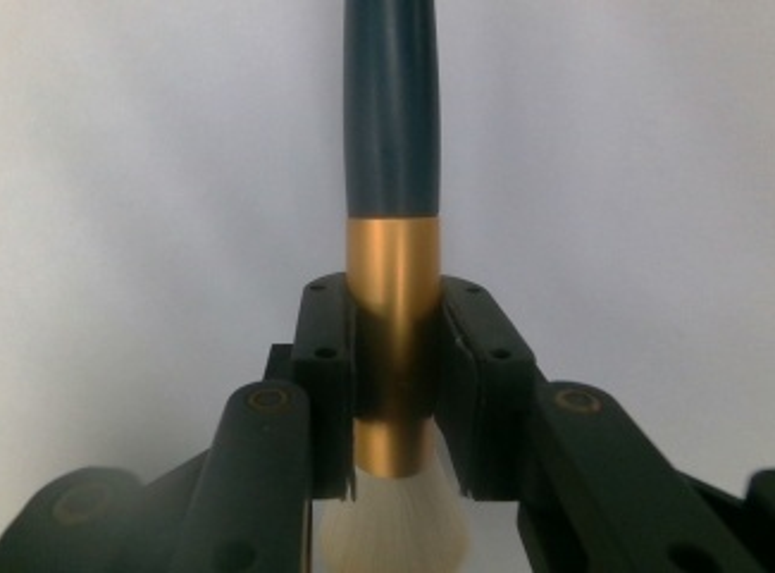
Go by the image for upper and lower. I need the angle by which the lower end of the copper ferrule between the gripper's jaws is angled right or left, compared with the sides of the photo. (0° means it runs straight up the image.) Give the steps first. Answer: Ends: lower (393, 477); upper (401, 217)
Result: 2° left
